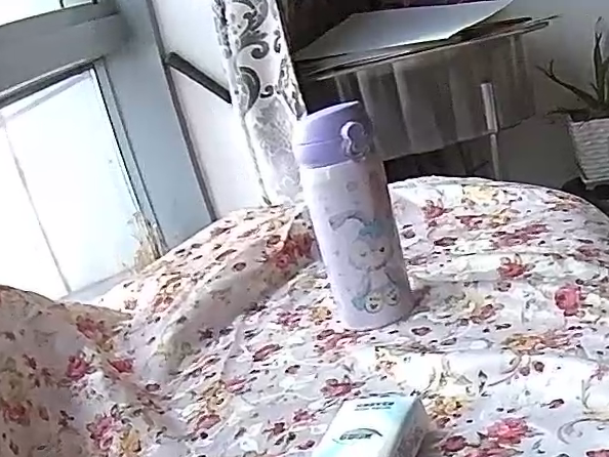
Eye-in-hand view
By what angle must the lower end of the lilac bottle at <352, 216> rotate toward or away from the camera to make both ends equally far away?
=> turn it 16° toward the camera
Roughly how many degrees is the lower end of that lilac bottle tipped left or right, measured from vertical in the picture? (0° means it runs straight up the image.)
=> 16° right
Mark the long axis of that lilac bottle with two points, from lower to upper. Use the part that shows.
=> <384, 325> and <322, 109>
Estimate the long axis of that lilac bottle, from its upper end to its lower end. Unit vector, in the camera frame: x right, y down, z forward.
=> x=0.32, y=0.91, z=0.26
